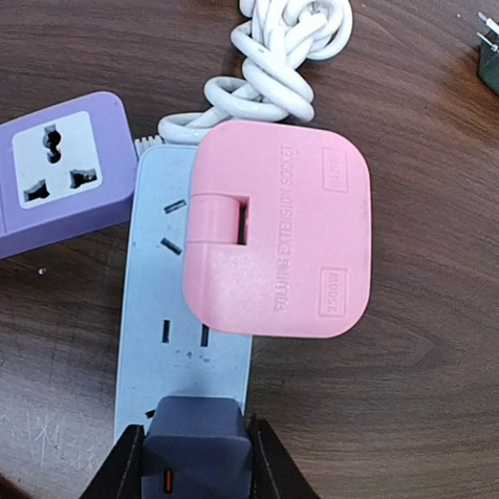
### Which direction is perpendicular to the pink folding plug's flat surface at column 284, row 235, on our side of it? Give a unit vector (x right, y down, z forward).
x=0.12, y=-0.12, z=-0.99

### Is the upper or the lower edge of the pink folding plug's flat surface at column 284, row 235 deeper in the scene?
upper

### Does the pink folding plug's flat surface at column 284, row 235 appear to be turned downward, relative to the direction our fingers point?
nope

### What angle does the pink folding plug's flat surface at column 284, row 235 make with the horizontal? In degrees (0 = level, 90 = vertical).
4°

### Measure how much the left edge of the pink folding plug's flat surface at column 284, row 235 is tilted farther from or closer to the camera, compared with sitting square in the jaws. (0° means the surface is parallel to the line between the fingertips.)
2° farther

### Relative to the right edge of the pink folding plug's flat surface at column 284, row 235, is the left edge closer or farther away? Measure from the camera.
closer

